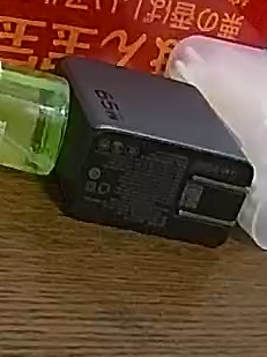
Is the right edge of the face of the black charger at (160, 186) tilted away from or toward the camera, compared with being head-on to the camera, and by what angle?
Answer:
21° away.
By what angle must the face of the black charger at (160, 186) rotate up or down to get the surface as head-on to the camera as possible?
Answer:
Turn it 29° up.
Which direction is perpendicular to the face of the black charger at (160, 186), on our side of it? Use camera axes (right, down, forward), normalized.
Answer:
(0.30, 0.45, -0.84)
